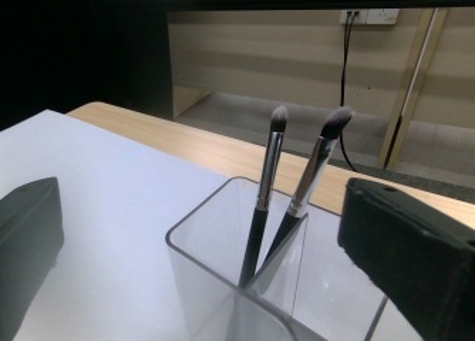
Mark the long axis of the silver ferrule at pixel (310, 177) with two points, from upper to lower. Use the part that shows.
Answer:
(328, 137) and (293, 215)
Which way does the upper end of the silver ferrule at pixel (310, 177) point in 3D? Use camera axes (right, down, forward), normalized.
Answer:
[0.28, -0.87, -0.40]
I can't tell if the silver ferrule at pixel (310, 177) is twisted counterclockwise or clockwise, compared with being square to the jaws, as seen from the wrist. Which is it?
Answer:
clockwise
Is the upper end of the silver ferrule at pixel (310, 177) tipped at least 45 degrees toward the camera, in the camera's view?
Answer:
no
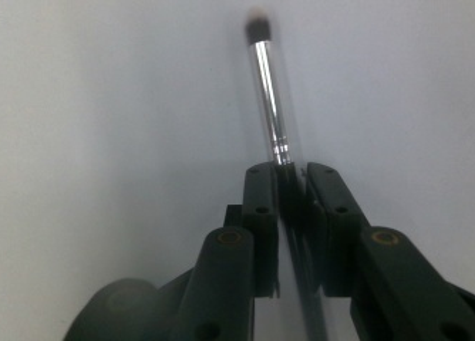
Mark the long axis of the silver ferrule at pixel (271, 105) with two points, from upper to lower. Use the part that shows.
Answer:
(258, 42) and (283, 164)
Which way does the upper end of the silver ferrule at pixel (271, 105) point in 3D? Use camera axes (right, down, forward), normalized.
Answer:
[-0.21, -0.98, -0.04]
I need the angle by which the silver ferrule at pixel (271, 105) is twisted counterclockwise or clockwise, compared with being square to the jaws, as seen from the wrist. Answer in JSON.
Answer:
{"direction": "counterclockwise", "degrees": 13}
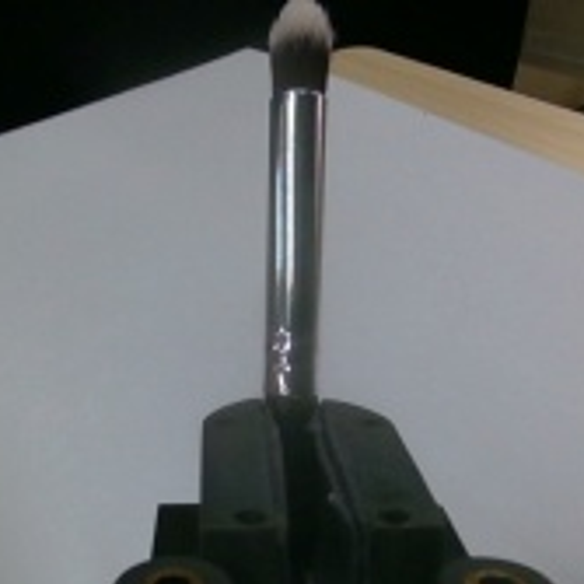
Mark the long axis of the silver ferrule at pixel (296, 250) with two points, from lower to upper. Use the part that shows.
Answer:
(293, 397) and (299, 92)
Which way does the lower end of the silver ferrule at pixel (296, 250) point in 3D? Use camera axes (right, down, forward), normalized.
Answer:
[-0.01, 1.00, -0.10]
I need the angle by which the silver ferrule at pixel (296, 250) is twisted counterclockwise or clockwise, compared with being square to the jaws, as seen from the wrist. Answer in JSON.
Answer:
{"direction": "none", "degrees": 0}
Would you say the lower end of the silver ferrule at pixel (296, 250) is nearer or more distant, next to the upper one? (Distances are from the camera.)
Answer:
nearer
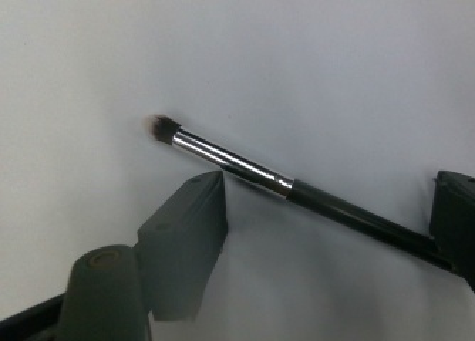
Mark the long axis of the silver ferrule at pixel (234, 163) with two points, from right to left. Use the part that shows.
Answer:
(289, 190) and (174, 135)
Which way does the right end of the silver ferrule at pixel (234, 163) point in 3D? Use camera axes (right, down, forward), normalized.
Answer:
[0.88, 0.43, -0.17]
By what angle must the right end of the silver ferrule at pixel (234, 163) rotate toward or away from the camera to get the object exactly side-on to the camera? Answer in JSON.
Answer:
{"turn": "away", "degrees": 11}
